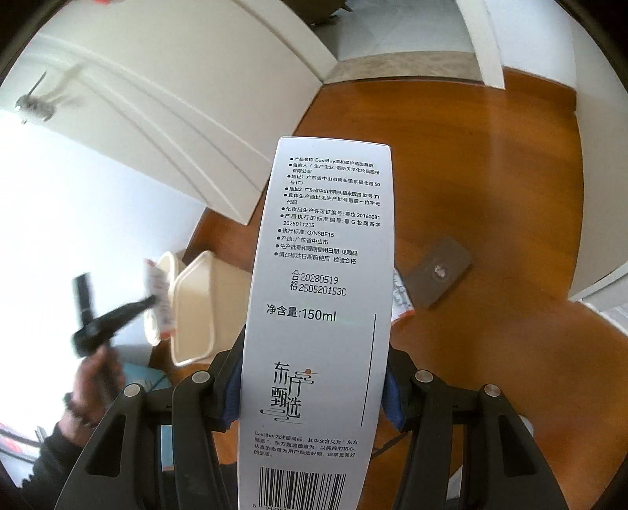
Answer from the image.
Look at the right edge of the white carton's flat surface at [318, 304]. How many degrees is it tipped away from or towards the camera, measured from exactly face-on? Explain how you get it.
Normal (right, down, forward): [-0.03, -0.28, -0.96]
Result: Towards by 1°.
